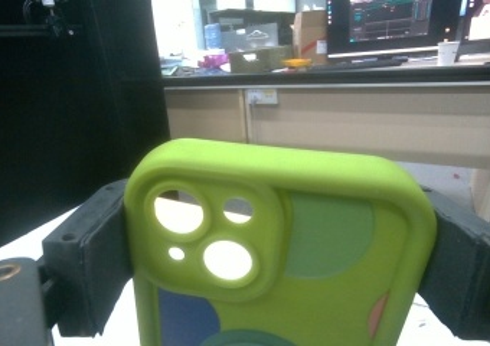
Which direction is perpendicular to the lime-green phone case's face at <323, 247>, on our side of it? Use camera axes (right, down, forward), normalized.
(-0.08, 0.30, -0.95)
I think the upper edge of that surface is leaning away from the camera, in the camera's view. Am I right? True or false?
false
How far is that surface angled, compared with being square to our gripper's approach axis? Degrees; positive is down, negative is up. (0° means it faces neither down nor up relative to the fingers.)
0
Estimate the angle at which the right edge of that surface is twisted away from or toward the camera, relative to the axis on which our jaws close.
toward by 7°
